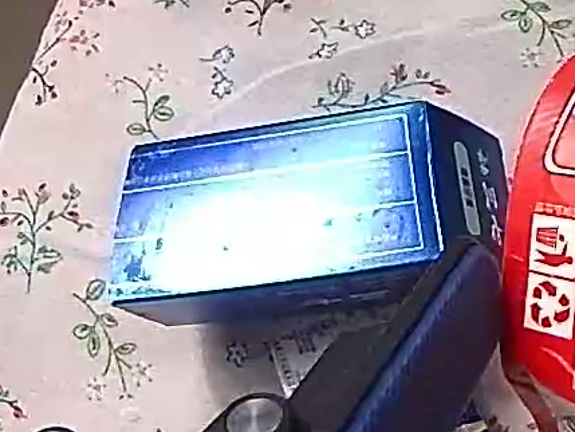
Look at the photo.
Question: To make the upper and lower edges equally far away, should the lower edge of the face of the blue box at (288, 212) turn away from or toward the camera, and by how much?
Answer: turn it away from the camera by 25 deg

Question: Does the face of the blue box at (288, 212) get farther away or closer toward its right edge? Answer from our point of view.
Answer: closer

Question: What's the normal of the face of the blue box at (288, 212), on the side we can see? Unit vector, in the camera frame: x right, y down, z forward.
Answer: [-0.28, -0.41, -0.87]

